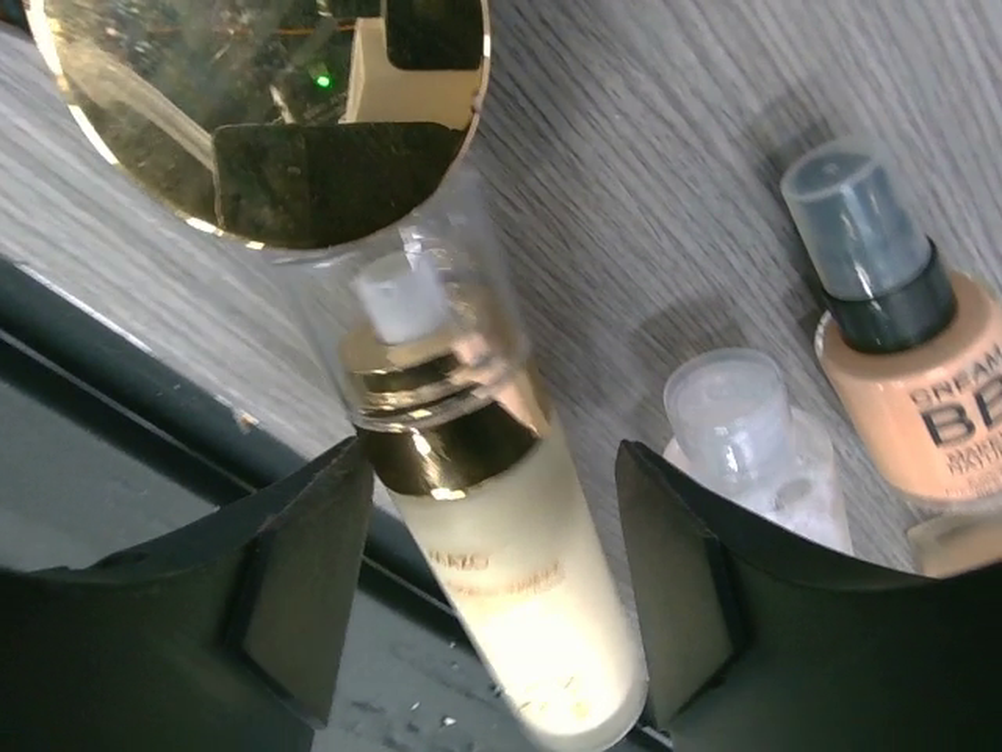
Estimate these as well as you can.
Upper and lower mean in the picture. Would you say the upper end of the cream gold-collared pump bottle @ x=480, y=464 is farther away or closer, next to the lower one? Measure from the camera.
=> Closer.
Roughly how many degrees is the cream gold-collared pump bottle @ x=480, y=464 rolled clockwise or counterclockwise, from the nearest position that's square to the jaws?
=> Counterclockwise by 20 deg.
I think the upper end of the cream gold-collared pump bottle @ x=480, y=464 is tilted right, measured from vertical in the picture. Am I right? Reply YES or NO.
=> NO
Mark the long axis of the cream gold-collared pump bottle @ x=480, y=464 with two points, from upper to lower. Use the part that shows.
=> x=370, y=205 and x=603, y=749
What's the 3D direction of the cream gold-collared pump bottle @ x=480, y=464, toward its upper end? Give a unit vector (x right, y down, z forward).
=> x=-0.31, y=-0.84, z=-0.45
